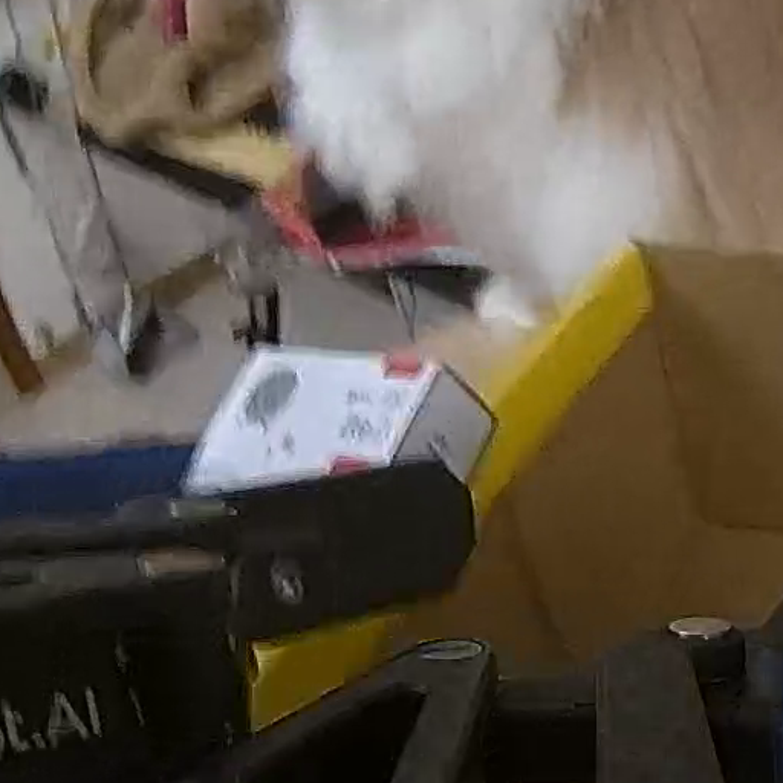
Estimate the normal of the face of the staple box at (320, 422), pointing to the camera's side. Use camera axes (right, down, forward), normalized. [-0.59, -0.60, -0.54]
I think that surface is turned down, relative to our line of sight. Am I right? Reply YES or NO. NO
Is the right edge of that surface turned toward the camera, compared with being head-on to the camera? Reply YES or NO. YES
